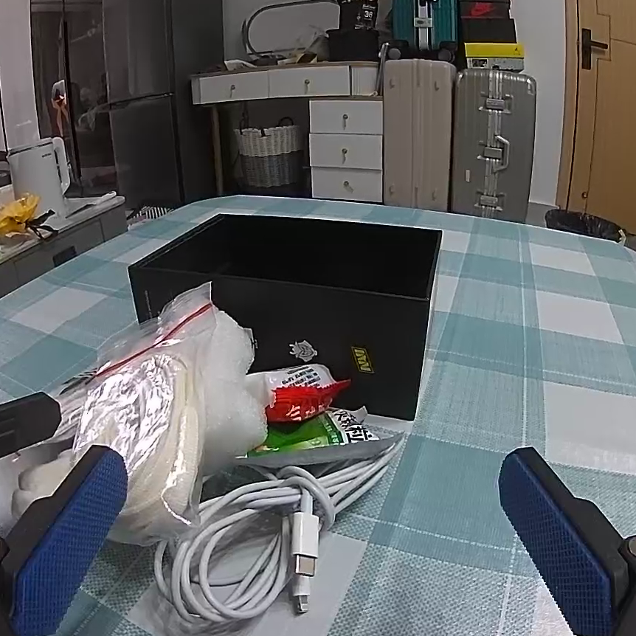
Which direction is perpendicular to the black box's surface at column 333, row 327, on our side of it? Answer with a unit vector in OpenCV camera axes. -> [-0.29, 0.42, -0.86]
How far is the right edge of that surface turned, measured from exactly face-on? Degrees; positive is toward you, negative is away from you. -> 17
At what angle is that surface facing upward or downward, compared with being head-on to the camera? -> 27° down
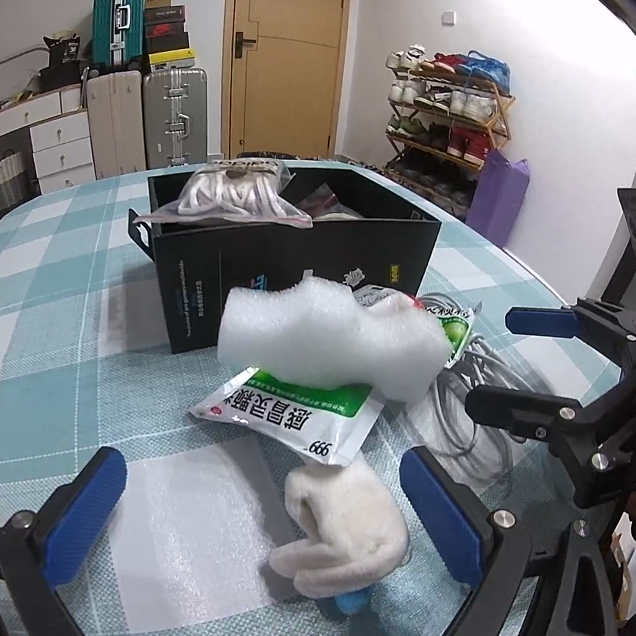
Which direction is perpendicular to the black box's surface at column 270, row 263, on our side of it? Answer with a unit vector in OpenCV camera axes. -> [0.43, 0.63, -0.65]
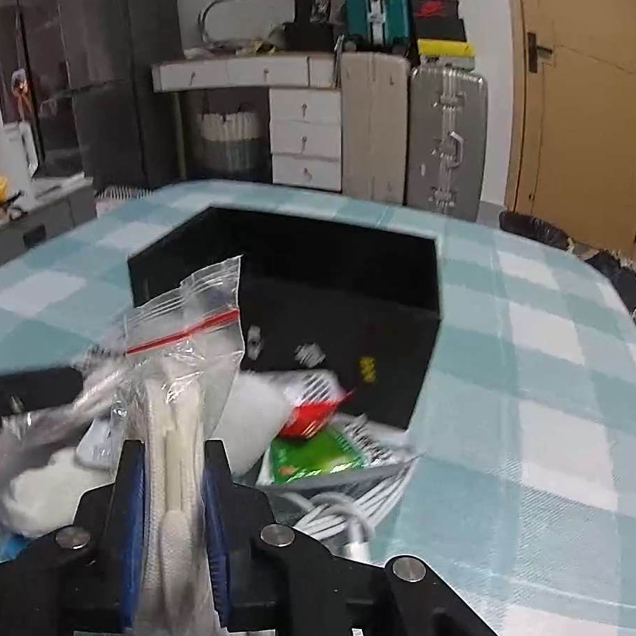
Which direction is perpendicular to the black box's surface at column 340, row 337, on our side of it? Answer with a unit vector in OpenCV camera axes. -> [-0.21, 0.44, -0.88]
